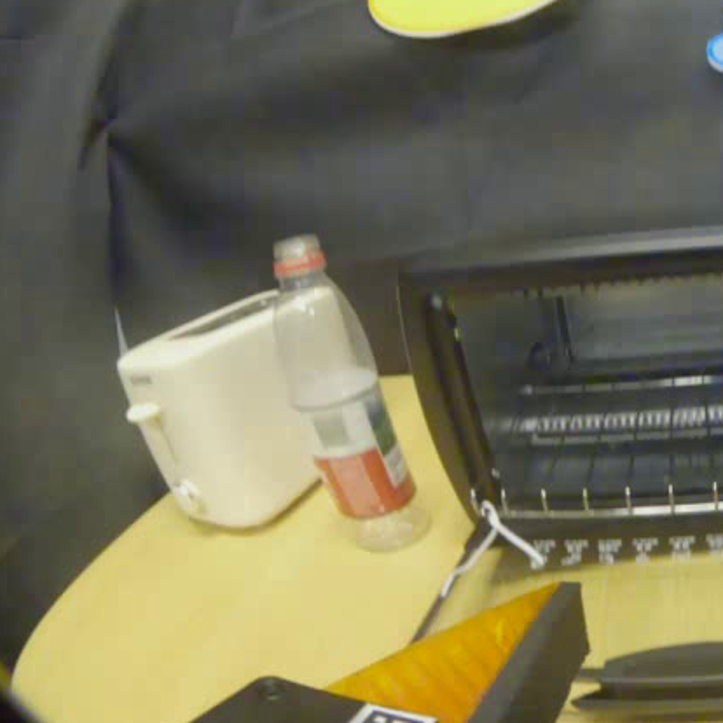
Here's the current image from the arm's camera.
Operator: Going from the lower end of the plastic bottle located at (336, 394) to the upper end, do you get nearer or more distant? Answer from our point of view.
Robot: nearer
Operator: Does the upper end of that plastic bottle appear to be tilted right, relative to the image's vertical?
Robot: nope
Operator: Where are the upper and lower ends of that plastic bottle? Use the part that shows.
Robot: (297, 237) and (399, 546)
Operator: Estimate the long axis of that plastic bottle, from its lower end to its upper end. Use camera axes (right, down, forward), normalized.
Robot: x=-0.25, y=-0.94, z=-0.22
